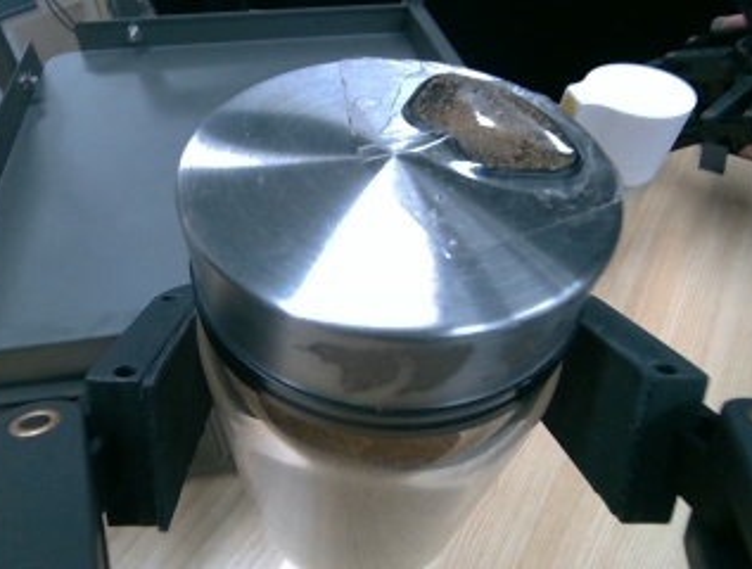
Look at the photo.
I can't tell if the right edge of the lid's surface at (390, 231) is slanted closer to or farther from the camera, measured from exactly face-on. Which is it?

farther

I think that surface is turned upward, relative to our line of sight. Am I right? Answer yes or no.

yes

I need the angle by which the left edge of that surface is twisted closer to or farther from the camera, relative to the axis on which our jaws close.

0°

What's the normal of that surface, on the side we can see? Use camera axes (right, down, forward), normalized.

[0.09, -0.61, -0.78]

